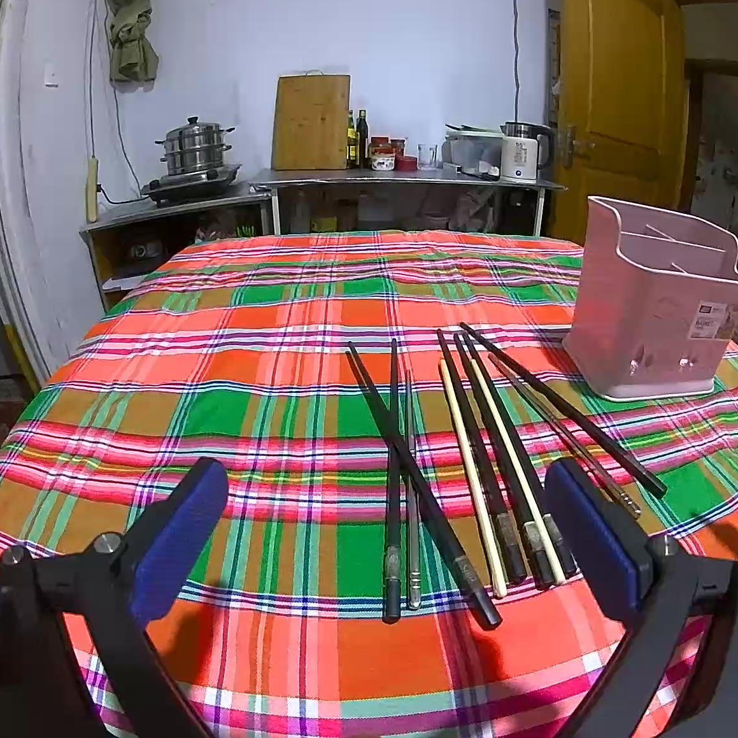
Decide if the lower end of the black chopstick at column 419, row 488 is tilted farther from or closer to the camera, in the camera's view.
closer

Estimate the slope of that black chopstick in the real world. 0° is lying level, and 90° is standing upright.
2 degrees

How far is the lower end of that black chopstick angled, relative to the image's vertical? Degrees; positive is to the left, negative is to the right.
-27

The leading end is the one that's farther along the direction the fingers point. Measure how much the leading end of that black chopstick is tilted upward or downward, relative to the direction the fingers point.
16 degrees up

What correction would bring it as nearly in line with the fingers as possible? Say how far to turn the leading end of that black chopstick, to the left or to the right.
turn it 19 degrees right

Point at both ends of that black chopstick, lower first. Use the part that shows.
column 494, row 628 and column 346, row 343

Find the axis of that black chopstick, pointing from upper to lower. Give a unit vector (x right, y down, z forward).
(0.28, 0.53, -0.80)

